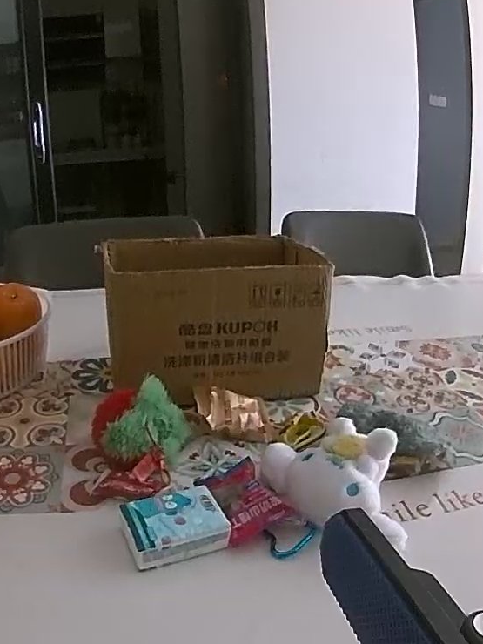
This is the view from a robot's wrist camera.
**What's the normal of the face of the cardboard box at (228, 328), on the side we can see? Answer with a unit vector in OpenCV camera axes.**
x=0.27, y=0.37, z=-0.89

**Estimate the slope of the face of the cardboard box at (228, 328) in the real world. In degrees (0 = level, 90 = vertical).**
89 deg.

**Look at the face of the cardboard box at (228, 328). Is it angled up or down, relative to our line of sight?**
Down.

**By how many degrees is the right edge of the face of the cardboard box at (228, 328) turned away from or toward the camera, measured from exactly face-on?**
Away from the camera by 15 deg.

